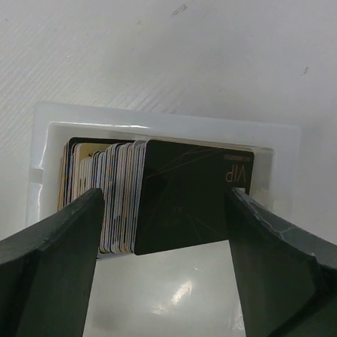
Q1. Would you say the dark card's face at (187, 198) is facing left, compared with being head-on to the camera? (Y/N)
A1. N

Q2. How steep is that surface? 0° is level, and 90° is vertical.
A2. 35°.

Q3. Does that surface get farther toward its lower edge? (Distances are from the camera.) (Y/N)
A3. Y

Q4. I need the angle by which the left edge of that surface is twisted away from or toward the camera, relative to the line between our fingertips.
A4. Toward by 26°.

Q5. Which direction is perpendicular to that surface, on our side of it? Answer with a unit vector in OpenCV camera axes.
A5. x=0.44, y=0.17, z=-0.88

